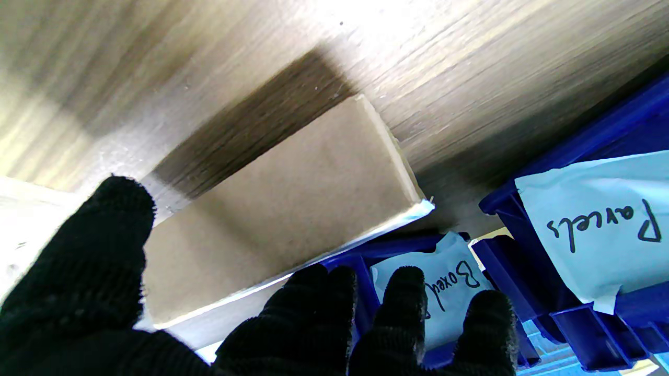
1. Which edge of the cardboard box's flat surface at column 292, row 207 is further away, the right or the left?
Left
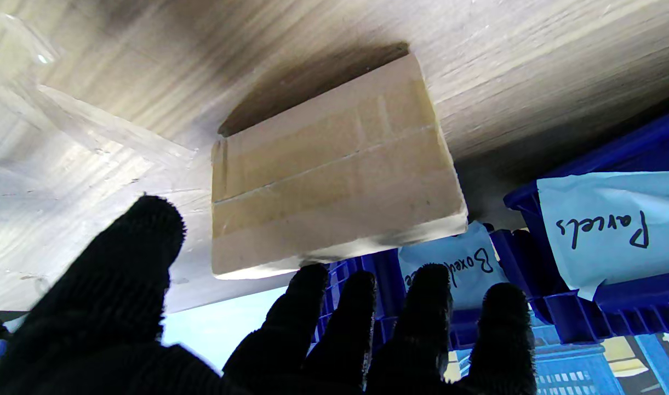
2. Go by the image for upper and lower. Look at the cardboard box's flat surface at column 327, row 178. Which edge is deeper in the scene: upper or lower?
Upper
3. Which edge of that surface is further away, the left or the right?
Left
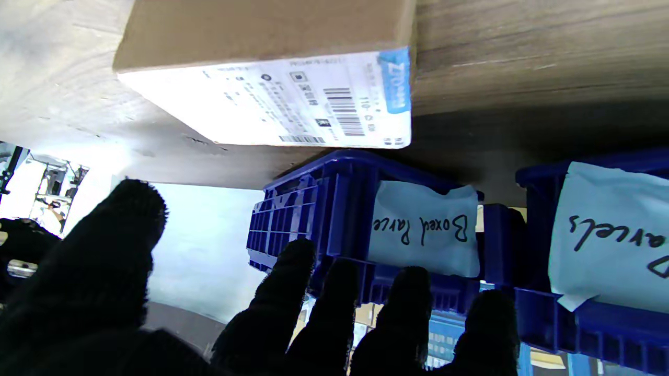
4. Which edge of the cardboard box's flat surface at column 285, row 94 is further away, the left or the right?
Left
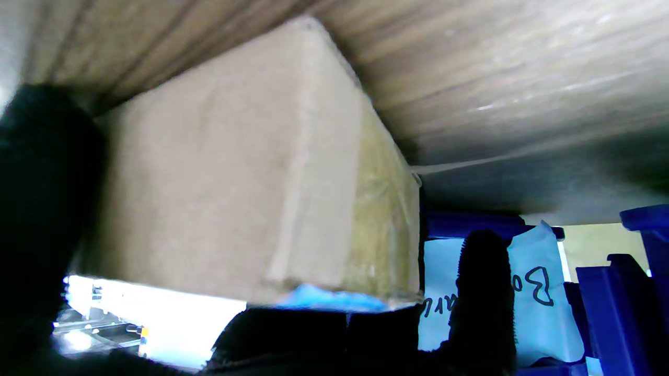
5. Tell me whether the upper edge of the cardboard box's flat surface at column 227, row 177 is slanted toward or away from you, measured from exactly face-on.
Away
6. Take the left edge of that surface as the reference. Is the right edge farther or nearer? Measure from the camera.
Nearer
